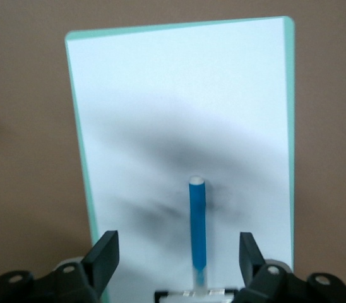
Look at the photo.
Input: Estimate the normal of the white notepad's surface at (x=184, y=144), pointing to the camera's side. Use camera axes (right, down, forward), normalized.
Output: (-0.12, 0.15, -0.98)
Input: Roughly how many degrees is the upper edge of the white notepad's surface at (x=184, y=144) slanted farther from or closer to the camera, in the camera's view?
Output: Closer by 7°
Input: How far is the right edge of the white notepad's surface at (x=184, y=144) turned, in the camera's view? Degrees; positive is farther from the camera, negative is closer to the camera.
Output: -5
